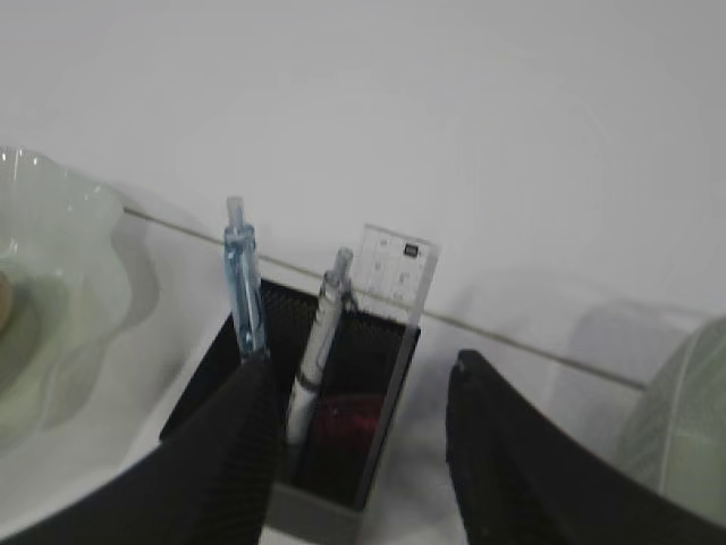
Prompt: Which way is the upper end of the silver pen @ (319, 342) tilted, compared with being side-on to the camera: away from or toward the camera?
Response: Toward.

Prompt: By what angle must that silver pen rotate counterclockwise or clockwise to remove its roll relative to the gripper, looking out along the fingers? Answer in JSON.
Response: {"turn": "counterclockwise", "degrees": 15}

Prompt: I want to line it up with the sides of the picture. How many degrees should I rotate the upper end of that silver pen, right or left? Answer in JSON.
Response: {"turn": "left", "degrees": 16}

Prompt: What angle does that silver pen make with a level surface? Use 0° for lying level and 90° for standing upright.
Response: 56 degrees.

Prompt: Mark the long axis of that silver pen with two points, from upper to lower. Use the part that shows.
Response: (346, 248) and (290, 444)

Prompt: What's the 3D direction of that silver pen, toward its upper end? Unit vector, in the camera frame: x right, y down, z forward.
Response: x=0.27, y=-0.88, z=-0.39

